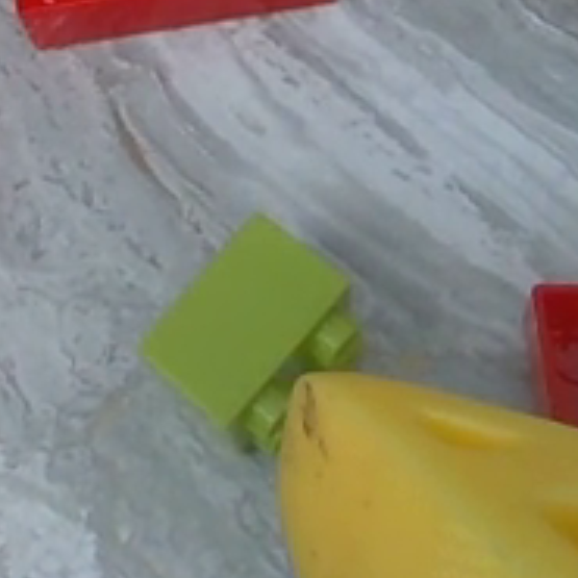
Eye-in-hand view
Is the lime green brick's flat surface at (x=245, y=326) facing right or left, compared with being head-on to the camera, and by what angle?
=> 5 degrees left
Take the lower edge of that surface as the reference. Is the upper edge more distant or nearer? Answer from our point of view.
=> More distant
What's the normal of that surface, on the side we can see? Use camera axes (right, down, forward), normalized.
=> (-0.05, -0.26, -0.96)
